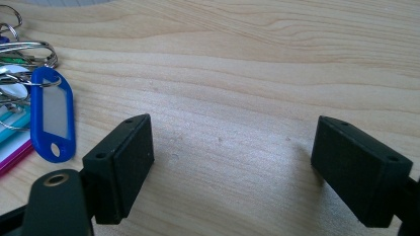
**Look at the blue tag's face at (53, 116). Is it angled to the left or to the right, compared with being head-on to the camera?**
right

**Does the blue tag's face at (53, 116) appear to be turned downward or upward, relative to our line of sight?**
up

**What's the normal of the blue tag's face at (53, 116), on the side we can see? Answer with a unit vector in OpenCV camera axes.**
(0.94, -0.32, -0.11)

